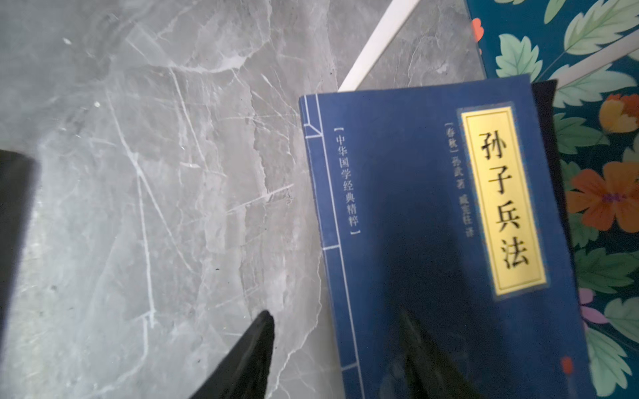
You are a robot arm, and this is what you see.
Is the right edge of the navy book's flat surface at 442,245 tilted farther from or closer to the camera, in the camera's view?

farther

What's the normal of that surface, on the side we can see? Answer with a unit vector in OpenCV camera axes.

x=0.12, y=-0.07, z=-0.99

